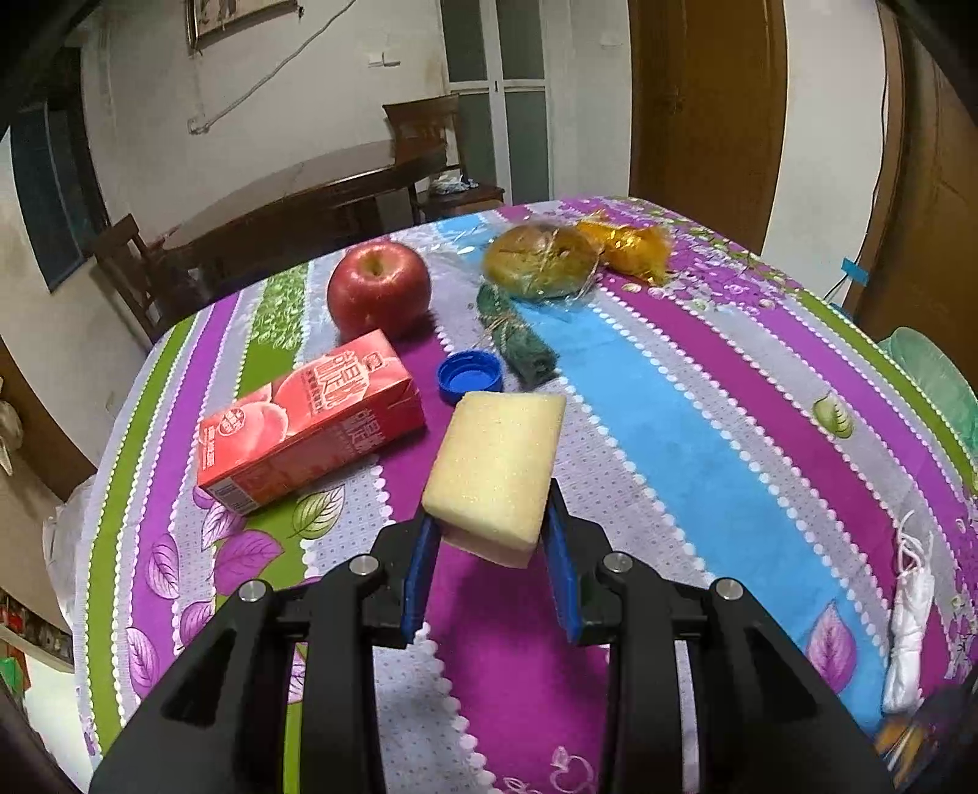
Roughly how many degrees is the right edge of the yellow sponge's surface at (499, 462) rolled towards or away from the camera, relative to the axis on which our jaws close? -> 2 degrees towards
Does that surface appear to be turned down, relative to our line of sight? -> no
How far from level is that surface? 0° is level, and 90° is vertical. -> 9 degrees
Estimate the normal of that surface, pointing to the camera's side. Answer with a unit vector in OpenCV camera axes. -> x=-0.02, y=-0.60, z=-0.80
